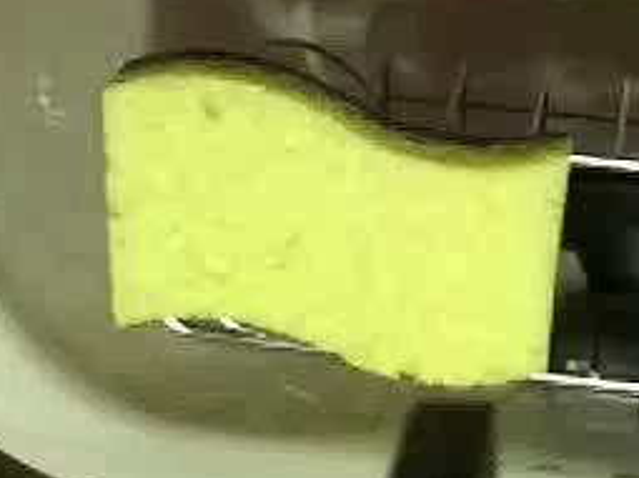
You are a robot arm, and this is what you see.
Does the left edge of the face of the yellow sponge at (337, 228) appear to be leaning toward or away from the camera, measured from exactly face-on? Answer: Away from the camera.
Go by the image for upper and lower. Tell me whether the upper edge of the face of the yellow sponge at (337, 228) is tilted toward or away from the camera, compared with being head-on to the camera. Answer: Toward the camera.
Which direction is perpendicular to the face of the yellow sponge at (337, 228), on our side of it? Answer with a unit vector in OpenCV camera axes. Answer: x=-0.17, y=0.50, z=-0.85
